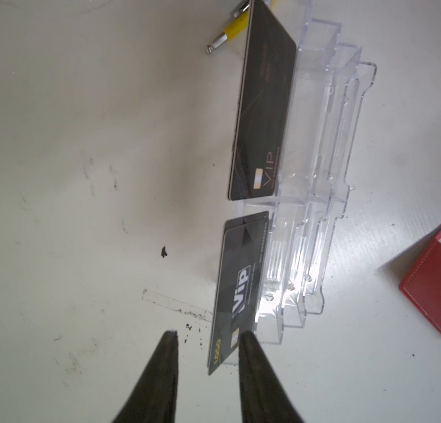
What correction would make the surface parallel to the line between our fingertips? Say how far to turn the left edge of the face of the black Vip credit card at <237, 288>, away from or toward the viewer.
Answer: turn it 46 degrees away from the viewer
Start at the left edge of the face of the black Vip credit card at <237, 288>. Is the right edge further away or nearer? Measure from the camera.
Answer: further away
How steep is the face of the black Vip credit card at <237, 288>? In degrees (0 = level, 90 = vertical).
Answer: 48 degrees
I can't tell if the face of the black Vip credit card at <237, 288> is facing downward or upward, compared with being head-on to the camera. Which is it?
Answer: down
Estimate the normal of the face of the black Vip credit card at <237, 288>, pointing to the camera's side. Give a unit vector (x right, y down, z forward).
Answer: [0.75, 0.20, -0.63]
